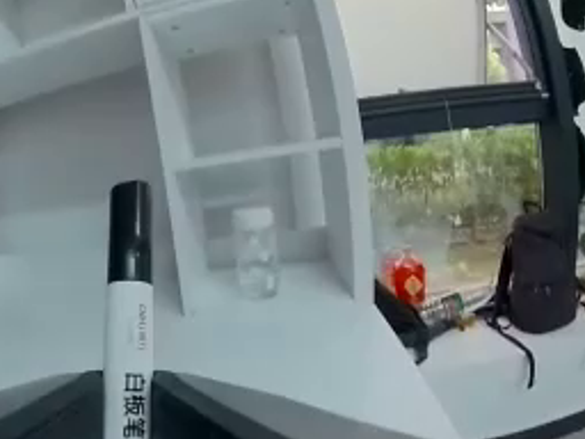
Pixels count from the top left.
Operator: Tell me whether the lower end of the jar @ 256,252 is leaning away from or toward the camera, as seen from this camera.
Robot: away
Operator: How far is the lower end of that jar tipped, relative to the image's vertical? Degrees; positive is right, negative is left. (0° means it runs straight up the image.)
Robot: 5
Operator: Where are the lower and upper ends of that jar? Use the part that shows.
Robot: 259,297 and 252,207
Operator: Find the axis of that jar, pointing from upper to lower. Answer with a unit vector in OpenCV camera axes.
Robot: x=0.08, y=0.98, z=0.16
